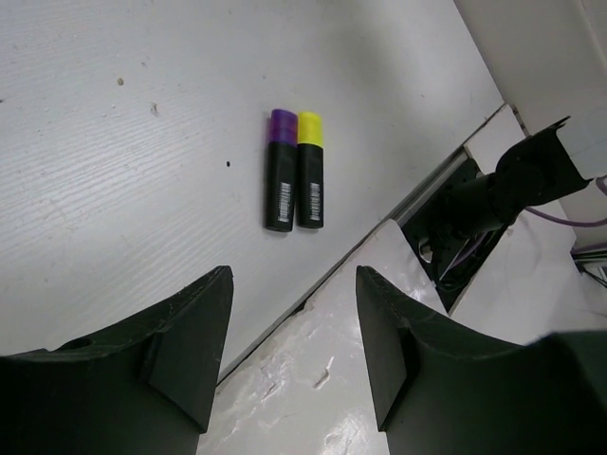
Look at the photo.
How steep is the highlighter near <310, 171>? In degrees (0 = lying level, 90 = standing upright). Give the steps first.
Ends: lower <311, 229>; upper <309, 112>
Axis, upper to lower (right, down, forward): x=0.01, y=0.99, z=-0.16
Up: x=0.56, y=-0.23, z=-0.80
Result: 5 degrees
